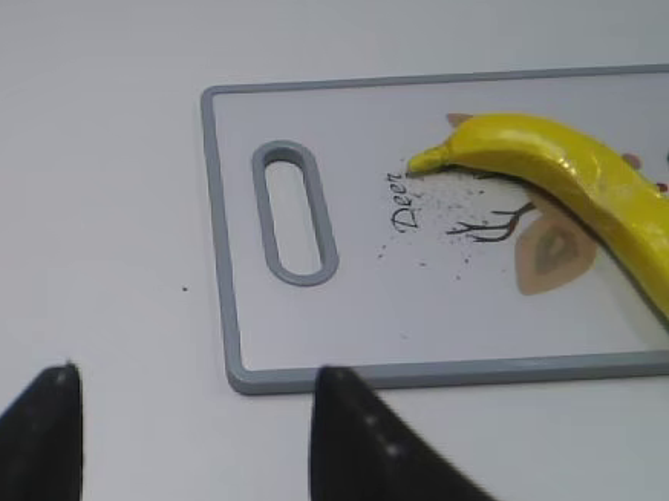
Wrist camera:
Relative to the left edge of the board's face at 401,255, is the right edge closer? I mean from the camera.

no

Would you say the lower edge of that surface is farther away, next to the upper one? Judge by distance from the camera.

no

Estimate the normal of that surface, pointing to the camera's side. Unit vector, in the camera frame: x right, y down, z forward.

[0.11, -0.62, -0.77]

